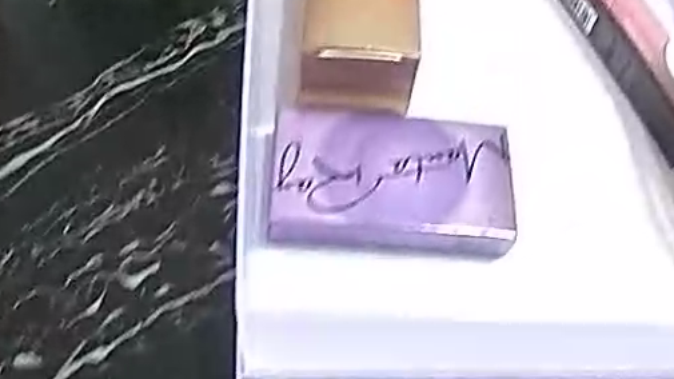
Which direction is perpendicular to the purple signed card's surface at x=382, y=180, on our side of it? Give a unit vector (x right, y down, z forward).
(0.08, -0.49, -0.87)
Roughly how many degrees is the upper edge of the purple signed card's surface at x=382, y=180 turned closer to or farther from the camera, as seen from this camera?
farther by 30 degrees
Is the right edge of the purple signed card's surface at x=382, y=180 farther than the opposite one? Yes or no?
yes
